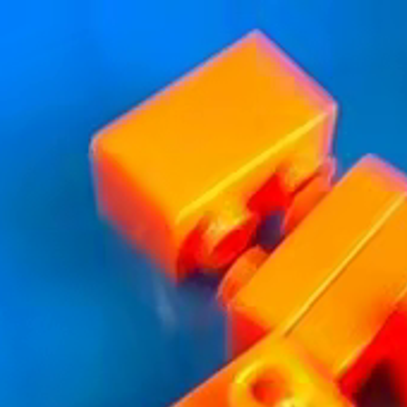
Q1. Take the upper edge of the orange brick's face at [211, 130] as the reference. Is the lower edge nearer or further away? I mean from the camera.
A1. nearer

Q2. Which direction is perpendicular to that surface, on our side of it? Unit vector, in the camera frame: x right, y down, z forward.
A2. x=0.01, y=-0.63, z=-0.78

